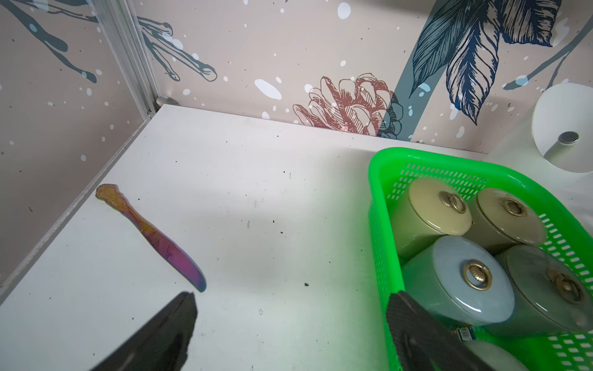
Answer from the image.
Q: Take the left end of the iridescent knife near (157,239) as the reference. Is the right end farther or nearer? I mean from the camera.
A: Nearer.
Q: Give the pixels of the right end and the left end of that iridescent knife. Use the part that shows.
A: (207,287) and (100,184)
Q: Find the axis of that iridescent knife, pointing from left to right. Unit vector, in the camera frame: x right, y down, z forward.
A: x=0.83, y=0.49, z=-0.27
